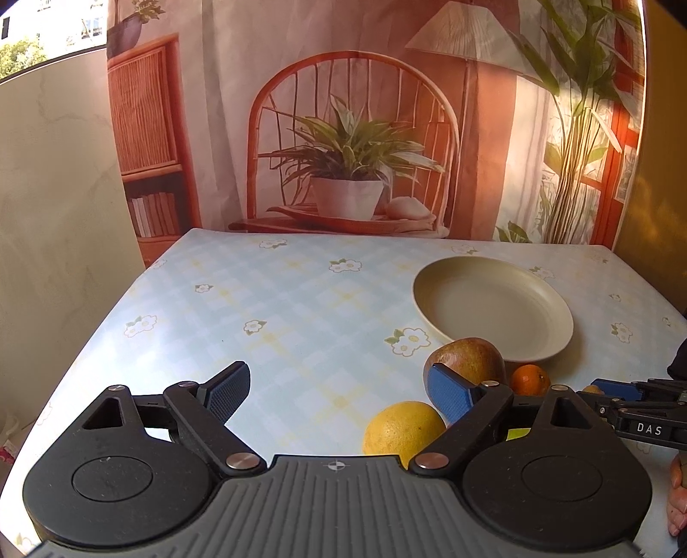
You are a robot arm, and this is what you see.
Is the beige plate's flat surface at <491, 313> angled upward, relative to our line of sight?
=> Yes.
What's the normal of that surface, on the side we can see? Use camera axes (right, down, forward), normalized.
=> [-0.02, -0.84, -0.55]
